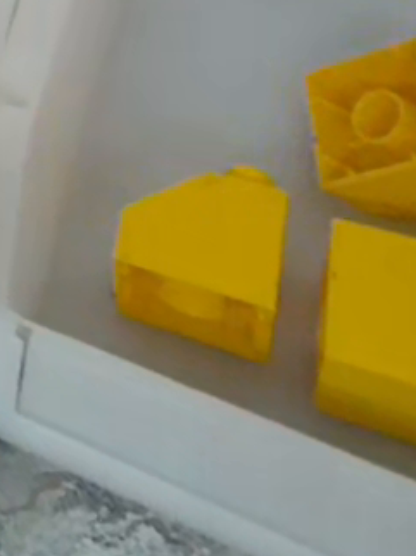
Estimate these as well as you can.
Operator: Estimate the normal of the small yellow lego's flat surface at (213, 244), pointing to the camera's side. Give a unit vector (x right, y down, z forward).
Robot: x=0.06, y=-0.41, z=-0.91
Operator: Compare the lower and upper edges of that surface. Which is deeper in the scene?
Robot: The upper edge
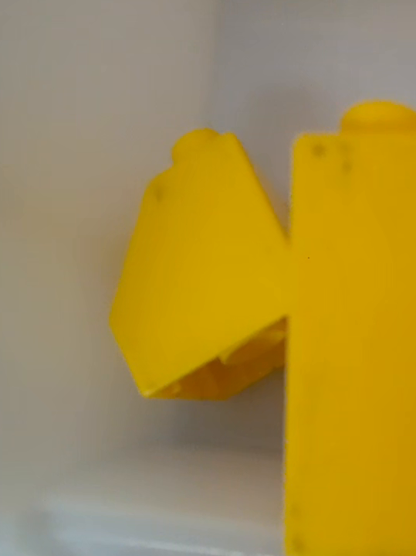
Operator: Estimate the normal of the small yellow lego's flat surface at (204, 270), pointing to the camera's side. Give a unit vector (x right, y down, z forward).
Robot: x=-0.40, y=-0.20, z=-0.89
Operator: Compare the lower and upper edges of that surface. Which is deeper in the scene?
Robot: The upper edge
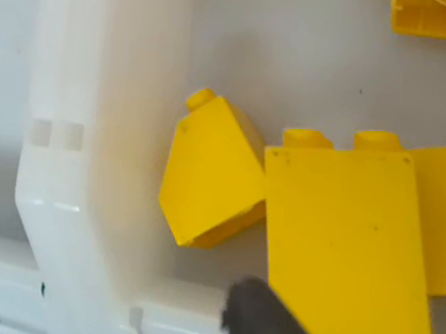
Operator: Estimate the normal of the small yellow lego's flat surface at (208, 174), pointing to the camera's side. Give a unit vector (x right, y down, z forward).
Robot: x=-0.24, y=-0.08, z=-0.97
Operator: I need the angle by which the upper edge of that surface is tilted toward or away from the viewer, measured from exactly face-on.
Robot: Away from the viewer by 4°
